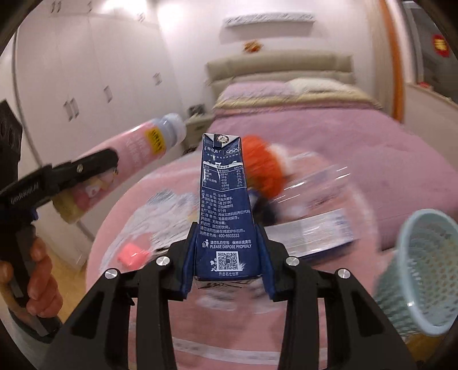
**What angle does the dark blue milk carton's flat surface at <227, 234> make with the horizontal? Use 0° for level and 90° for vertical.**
20 degrees

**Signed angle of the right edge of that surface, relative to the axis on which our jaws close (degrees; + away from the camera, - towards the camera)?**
3

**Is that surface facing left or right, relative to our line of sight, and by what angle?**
Right by 3 degrees

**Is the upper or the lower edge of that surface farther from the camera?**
The upper edge

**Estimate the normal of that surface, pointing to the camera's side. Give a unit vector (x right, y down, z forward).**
x=0.05, y=-0.65, z=-0.76

